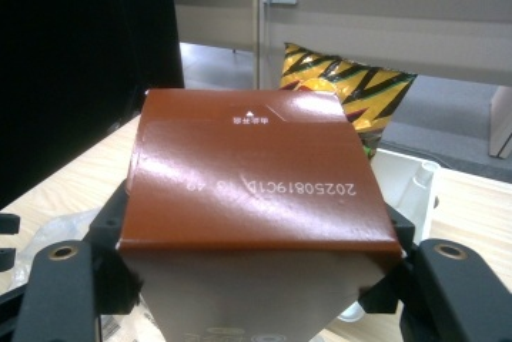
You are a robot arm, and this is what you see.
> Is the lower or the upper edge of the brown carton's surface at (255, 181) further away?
The upper edge.
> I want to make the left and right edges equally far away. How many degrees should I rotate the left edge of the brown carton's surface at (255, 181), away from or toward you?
Turn it away from me by 8 degrees.
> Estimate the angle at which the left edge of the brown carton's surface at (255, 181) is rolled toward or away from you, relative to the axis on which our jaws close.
Away from me by 1 degree.
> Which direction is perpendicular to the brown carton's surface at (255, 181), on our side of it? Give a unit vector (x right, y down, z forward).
(0.11, -0.63, -0.77)
